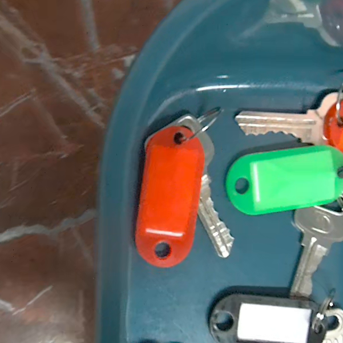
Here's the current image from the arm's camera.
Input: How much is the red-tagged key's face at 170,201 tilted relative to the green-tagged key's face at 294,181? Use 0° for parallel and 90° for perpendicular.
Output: 4°.
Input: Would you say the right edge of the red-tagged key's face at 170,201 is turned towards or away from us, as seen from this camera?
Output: Away.
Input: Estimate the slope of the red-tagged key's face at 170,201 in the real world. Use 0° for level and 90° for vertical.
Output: 5°.
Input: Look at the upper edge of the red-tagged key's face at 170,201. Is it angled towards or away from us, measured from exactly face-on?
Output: Towards.
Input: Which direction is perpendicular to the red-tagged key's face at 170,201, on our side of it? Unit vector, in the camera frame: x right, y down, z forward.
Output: [0.21, 0.08, -0.97]
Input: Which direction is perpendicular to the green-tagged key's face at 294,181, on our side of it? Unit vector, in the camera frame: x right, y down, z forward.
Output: [0.23, 0.01, -0.97]
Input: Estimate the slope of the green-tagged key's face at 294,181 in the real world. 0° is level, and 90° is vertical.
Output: 4°.
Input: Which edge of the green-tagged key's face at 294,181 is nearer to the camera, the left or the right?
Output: Left.
